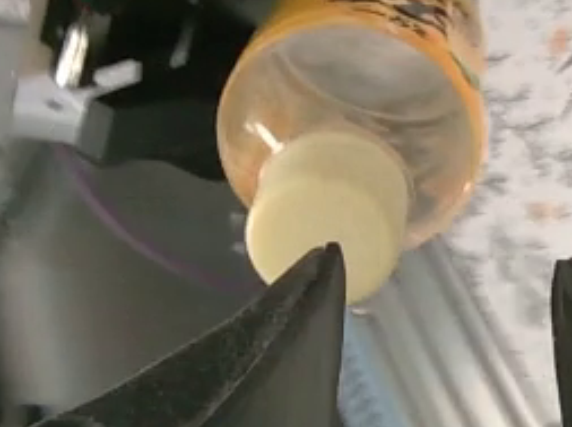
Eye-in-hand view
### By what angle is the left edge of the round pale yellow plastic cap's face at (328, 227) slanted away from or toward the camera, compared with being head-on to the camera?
Away by 8 degrees.

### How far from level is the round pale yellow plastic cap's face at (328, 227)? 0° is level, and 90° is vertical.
54 degrees.

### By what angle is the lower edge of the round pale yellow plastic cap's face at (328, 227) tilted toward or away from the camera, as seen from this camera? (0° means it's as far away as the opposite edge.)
Away by 27 degrees.

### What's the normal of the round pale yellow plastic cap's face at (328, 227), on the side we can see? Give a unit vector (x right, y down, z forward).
[-0.17, 0.43, -0.89]

